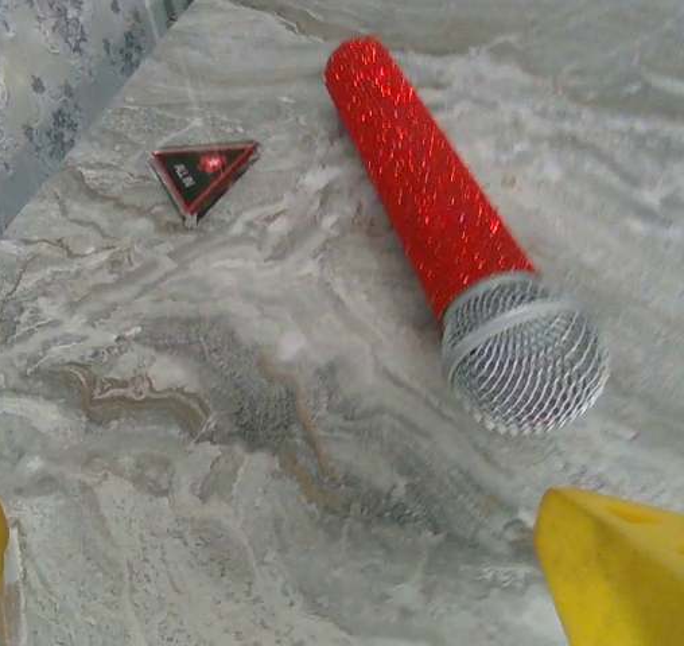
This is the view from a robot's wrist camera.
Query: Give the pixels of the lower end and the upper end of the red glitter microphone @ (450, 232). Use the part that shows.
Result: (556, 426) and (345, 42)
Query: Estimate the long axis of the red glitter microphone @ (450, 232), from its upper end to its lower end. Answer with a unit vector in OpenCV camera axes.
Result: [0.23, 0.76, -0.60]
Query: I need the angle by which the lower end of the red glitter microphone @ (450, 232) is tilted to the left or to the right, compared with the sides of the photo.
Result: Right by 29 degrees
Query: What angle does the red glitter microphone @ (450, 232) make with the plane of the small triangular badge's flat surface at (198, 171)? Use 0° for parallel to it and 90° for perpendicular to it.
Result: 4 degrees
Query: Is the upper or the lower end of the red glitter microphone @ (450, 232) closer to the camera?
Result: Lower
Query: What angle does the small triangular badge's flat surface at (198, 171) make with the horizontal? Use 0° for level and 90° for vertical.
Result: 2 degrees
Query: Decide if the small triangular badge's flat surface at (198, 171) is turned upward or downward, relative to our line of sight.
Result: Up
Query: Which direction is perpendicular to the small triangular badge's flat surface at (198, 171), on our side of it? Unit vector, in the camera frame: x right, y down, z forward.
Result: [0.01, -0.56, -0.83]
